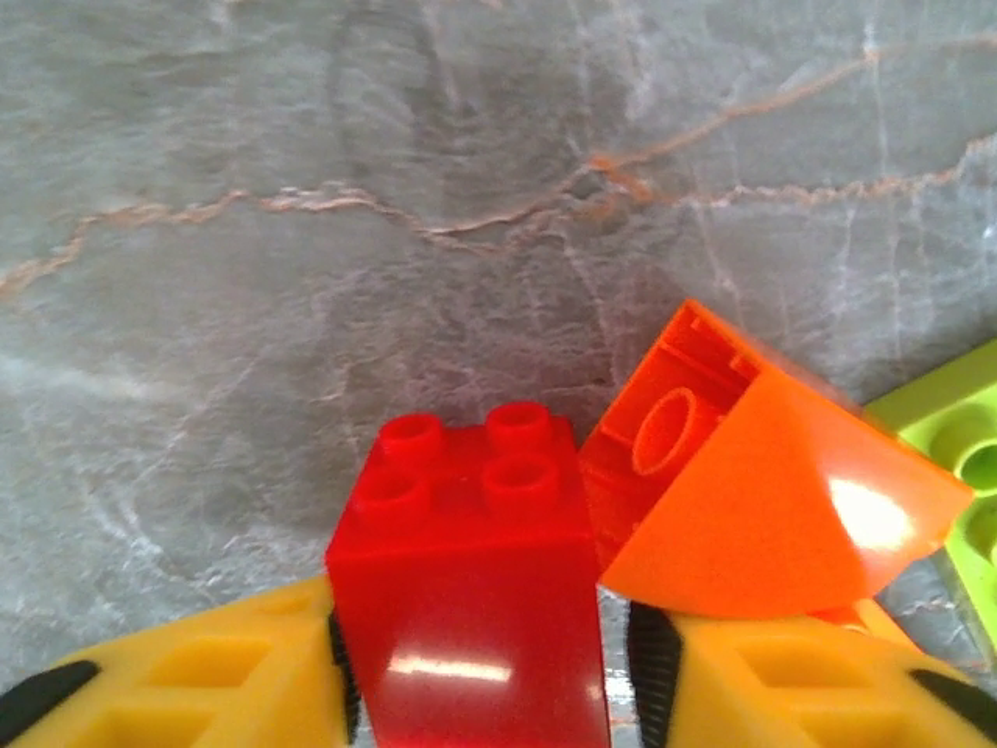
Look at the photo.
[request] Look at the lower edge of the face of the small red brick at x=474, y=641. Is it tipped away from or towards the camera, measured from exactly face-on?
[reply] Away
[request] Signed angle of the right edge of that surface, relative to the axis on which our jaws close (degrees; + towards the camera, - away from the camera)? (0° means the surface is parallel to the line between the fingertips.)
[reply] 2
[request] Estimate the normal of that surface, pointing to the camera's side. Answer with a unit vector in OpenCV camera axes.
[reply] (-0.03, 0.34, -0.94)
